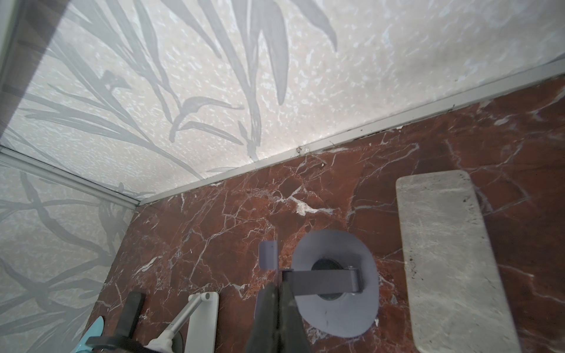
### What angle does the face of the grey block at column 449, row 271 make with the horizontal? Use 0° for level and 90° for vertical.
1°

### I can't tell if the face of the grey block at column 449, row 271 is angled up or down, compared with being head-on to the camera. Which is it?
Up

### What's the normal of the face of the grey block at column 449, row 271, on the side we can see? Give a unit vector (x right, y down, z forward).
[-0.52, -0.45, -0.72]

